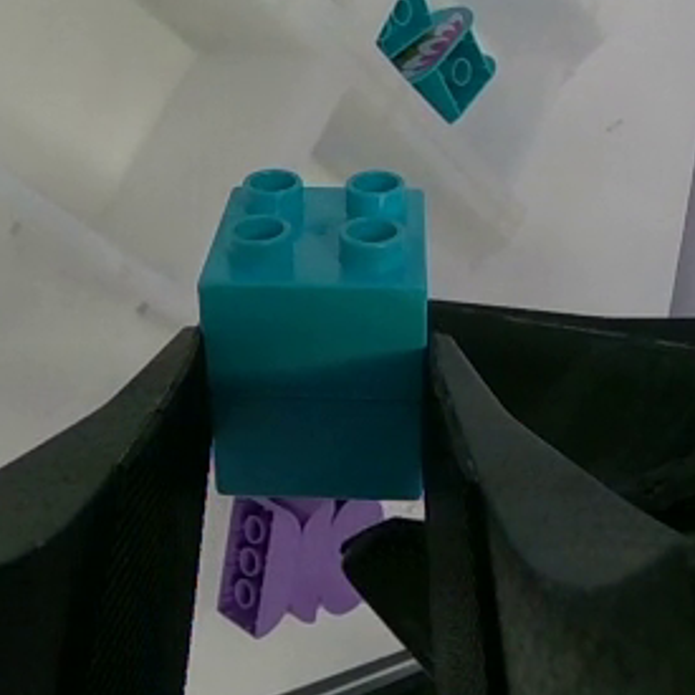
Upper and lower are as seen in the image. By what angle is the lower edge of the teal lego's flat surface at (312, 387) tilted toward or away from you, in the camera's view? 37 deg away from me
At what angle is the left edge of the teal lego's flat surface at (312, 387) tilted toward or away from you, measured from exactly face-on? 4 deg away from me
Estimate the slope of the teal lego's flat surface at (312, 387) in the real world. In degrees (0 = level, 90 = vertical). 47 deg
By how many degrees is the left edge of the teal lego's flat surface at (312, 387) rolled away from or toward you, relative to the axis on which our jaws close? 0 deg
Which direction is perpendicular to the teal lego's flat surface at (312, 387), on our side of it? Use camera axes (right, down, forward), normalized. [-0.03, 0.57, -0.82]
